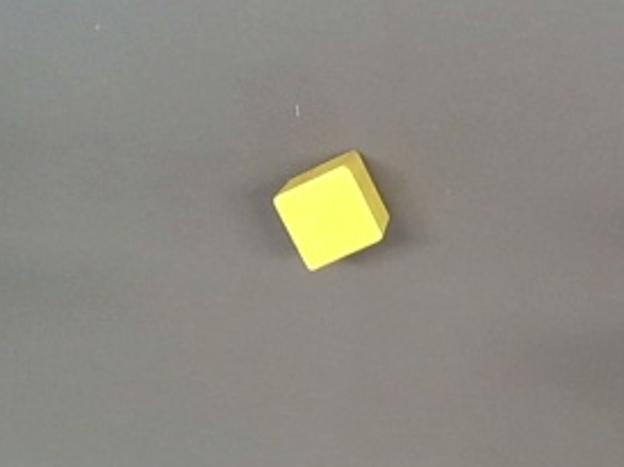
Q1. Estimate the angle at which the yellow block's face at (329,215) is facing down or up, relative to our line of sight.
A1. Down by 12°

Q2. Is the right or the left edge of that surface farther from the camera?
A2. The left edge

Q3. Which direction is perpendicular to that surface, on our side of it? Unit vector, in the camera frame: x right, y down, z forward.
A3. [-0.18, 0.22, -0.96]

